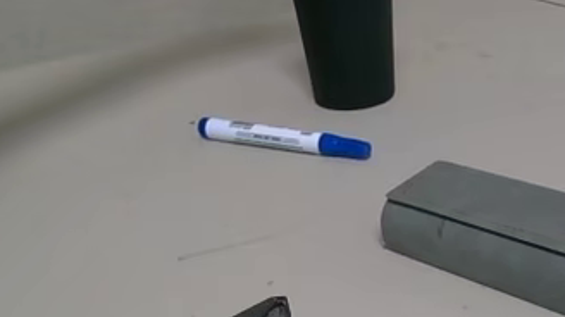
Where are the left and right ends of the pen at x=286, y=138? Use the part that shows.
x=196, y=126 and x=371, y=150
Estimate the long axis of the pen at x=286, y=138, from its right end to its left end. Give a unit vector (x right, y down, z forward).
x=-0.83, y=-0.11, z=0.54
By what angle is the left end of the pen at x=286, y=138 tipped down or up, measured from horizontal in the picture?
8 degrees up
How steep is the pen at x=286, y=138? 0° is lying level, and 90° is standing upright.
1 degree
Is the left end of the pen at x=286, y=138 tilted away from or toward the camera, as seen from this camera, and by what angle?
33 degrees away from the camera
